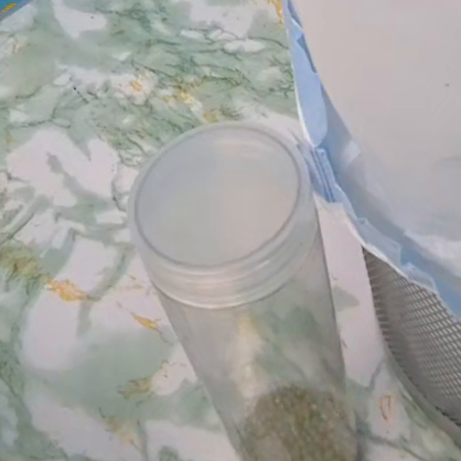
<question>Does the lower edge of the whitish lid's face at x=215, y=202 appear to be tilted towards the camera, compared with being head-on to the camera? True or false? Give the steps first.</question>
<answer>Normal (right, down, forward): x=-0.20, y=-0.59, z=-0.78
Result: true</answer>
